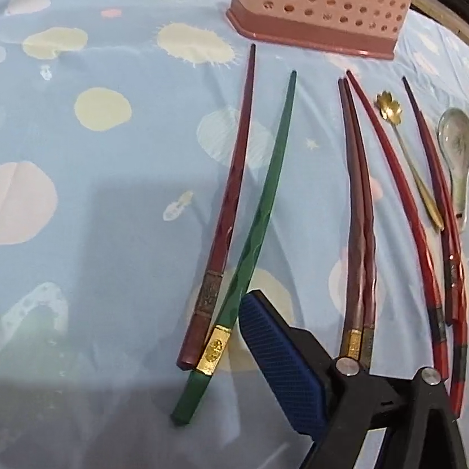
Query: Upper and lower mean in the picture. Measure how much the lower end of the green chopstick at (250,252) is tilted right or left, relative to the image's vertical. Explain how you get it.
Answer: Ends: lower (176,424); upper (293,70)
Result: Left by 18 degrees
